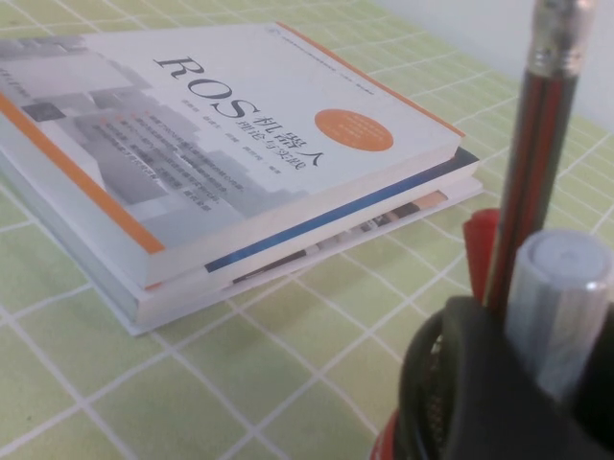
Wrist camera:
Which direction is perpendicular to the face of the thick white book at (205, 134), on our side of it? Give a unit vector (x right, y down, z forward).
[0.28, -0.77, -0.58]
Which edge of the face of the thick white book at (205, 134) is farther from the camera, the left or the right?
The right edge.
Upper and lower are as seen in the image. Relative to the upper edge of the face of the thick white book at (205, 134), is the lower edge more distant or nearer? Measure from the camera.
Nearer.
